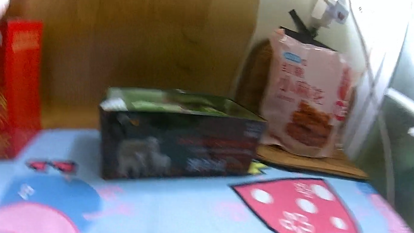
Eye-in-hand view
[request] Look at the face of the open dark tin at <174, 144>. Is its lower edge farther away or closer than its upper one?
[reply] farther away
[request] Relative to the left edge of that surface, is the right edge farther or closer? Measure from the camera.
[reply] farther
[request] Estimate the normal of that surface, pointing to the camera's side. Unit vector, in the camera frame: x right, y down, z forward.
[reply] (0.36, 0.31, -0.88)
